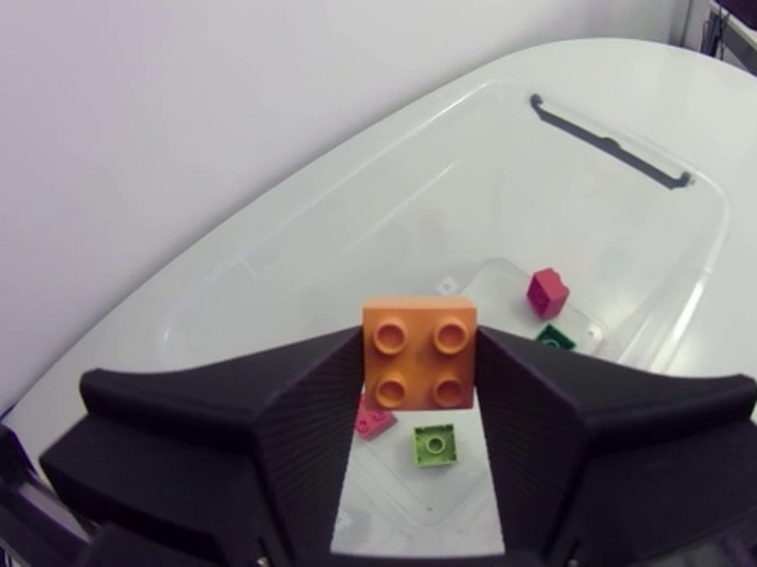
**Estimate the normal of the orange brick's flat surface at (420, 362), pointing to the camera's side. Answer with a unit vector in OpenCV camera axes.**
x=-0.08, y=0.07, z=-0.99

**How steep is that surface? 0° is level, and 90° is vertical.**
35°

